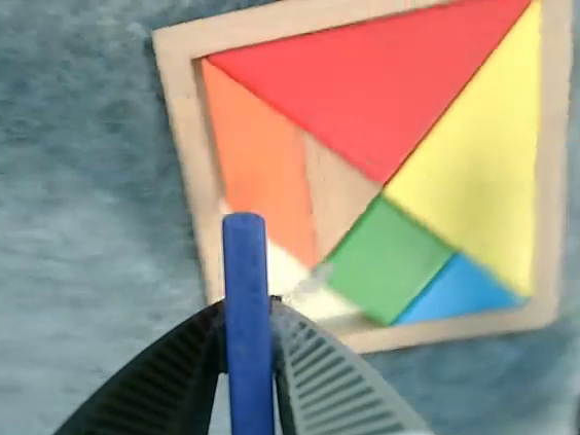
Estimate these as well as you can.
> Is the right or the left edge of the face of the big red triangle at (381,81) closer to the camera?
Left.
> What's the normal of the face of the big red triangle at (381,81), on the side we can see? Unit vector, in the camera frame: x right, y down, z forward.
x=0.08, y=0.24, z=-0.97
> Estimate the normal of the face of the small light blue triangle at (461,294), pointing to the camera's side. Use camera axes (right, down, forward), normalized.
x=0.10, y=0.28, z=-0.96
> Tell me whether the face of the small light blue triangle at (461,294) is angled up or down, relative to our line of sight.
Down.
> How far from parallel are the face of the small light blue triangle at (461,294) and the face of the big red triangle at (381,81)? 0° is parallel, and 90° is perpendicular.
2°.
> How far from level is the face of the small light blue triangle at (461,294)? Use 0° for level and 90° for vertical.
2°.
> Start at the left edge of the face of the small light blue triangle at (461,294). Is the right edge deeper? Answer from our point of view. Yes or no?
Yes.
